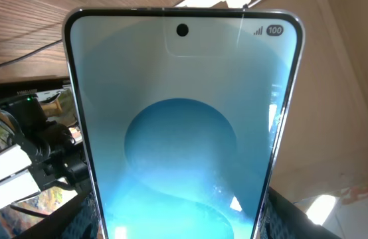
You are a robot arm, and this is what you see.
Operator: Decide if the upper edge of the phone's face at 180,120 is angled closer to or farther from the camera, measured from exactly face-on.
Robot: closer to the camera
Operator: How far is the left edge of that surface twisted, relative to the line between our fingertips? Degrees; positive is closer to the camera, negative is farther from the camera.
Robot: 0
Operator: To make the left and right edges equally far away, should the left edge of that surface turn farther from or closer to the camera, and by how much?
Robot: 0°
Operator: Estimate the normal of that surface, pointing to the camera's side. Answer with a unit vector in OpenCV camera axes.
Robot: x=0.01, y=0.37, z=-0.93
